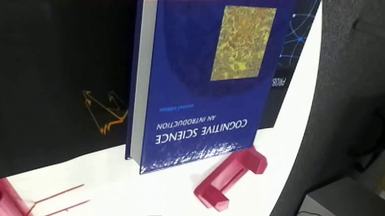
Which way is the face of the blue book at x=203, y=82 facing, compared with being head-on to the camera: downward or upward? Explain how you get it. Normal (right, down, forward): (0.59, 0.41, -0.70)
Result: downward
